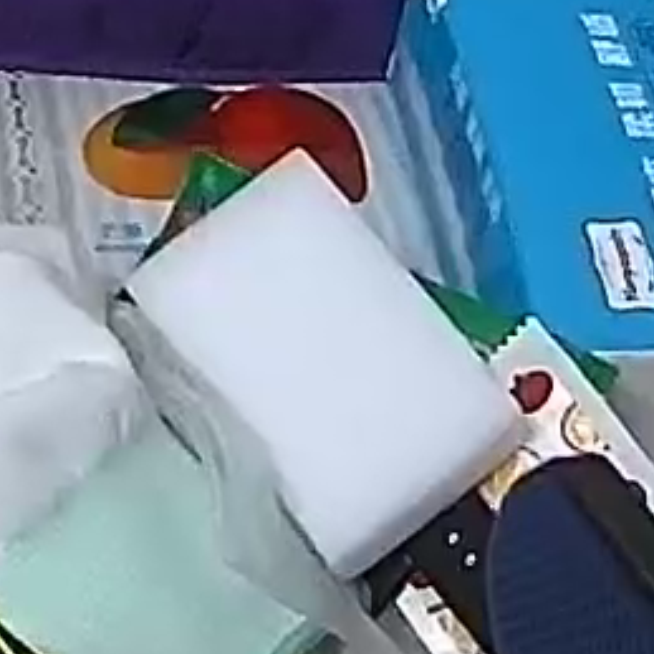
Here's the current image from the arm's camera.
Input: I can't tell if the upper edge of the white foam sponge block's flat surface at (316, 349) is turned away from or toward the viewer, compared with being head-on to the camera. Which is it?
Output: Away from the viewer.
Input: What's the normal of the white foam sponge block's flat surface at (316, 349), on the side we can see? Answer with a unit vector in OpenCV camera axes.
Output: (0.04, -0.34, -0.94)
